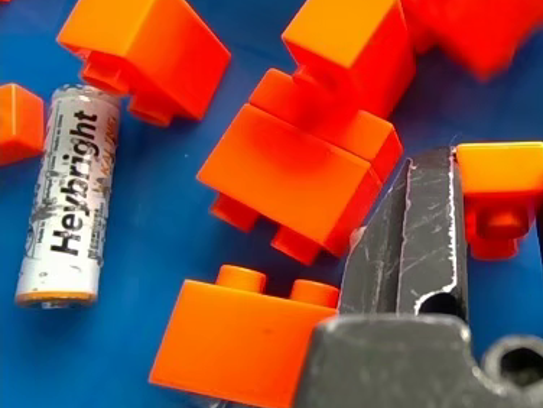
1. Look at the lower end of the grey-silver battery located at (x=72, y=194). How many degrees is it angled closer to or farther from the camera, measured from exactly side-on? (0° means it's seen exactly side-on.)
Closer by 19°
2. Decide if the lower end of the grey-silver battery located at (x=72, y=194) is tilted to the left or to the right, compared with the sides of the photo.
Left
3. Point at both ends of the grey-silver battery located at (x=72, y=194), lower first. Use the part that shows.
(x=54, y=307) and (x=90, y=87)
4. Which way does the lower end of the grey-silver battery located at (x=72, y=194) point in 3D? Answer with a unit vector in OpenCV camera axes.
(-0.01, 0.95, -0.31)
